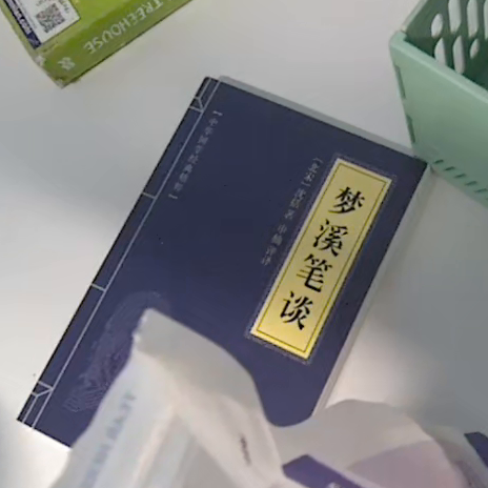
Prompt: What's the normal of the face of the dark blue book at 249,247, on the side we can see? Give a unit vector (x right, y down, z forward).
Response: x=-0.33, y=-0.35, z=-0.88

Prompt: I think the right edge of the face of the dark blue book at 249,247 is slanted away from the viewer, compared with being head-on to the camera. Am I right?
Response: no

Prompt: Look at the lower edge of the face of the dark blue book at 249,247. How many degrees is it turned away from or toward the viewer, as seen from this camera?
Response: 22° toward

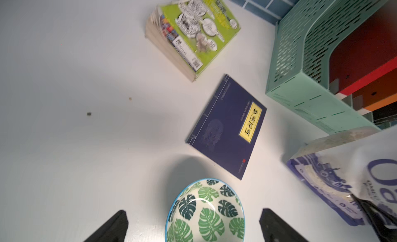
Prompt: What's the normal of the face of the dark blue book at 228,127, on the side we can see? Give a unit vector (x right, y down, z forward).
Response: x=0.33, y=-0.29, z=-0.90

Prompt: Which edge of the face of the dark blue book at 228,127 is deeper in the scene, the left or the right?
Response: right

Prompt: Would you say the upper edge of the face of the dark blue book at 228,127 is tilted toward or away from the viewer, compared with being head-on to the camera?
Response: away

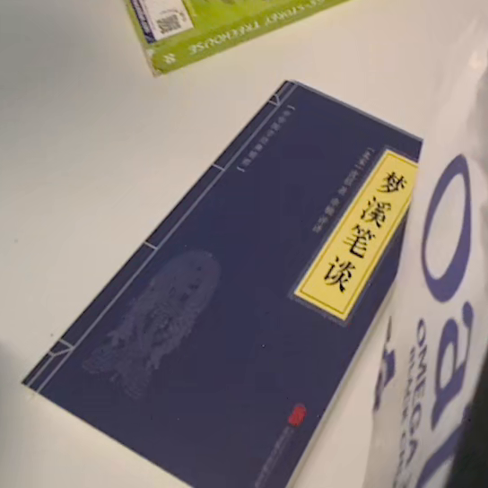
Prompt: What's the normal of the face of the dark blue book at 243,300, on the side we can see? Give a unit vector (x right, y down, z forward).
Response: x=-0.18, y=-0.45, z=-0.88

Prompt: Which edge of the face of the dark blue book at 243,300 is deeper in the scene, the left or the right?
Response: left

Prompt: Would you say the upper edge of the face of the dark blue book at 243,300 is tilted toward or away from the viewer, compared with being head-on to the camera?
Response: away

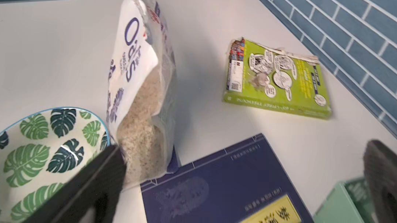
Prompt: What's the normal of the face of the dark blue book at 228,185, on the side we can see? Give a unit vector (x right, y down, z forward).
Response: x=0.12, y=-0.63, z=-0.77

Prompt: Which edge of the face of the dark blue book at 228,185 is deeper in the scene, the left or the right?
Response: right

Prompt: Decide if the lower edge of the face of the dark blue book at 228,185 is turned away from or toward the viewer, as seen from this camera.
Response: toward

